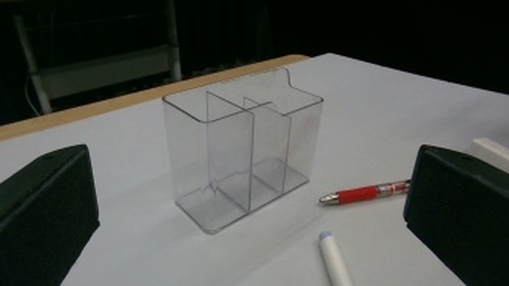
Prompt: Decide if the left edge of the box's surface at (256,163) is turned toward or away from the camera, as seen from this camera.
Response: toward

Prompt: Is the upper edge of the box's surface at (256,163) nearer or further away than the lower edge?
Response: nearer

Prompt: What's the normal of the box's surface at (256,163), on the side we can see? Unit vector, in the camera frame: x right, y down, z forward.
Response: [0.65, 0.40, -0.64]

